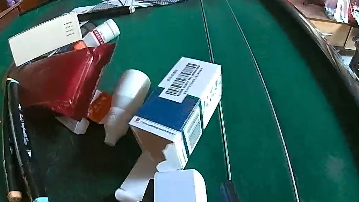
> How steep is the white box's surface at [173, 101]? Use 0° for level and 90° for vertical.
1 degree
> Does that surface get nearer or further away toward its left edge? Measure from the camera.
Further away
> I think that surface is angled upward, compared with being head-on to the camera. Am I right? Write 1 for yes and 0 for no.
1
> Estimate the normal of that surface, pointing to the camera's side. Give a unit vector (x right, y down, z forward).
[-0.09, -0.69, -0.72]
